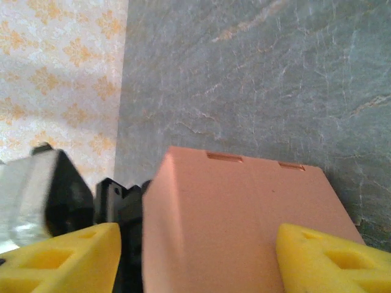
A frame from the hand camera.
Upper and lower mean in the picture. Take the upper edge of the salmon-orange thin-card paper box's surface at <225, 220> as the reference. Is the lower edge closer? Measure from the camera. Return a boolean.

true

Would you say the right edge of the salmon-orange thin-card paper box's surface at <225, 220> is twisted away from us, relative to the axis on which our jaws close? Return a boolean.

true

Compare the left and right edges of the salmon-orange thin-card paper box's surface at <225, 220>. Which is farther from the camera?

right

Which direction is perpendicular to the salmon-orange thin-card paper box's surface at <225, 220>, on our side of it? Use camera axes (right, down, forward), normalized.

[0.35, -0.66, -0.67]

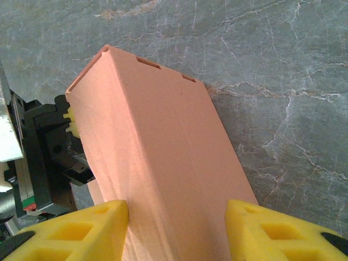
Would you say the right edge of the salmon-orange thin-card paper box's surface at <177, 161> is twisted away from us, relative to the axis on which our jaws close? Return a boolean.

true

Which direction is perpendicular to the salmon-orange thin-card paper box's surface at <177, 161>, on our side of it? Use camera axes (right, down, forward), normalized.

[0.73, -0.41, -0.55]

